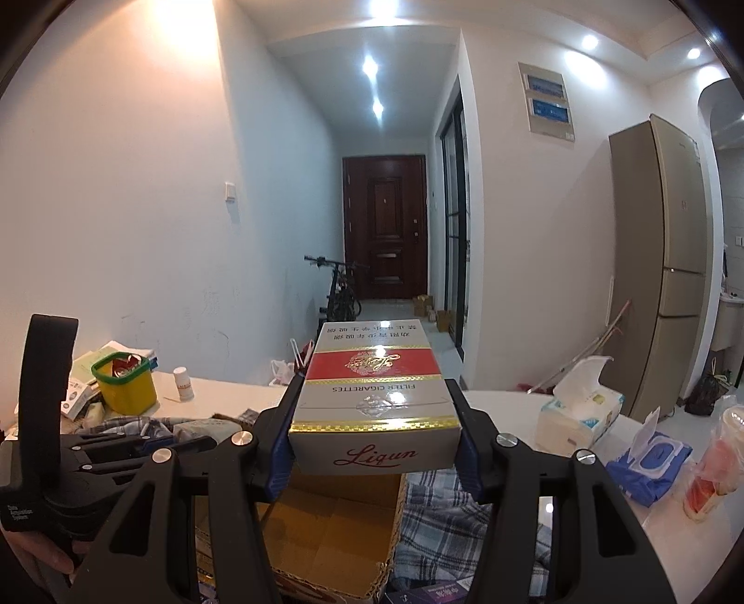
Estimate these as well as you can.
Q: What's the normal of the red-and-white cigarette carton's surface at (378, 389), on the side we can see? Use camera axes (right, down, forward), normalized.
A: [-0.04, -0.92, -0.39]
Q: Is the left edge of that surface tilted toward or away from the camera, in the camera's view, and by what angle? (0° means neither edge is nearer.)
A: Away by 2 degrees
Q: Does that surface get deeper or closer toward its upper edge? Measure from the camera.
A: Deeper
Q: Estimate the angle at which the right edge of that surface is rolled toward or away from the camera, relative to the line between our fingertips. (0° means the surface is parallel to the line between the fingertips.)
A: Toward by 2 degrees
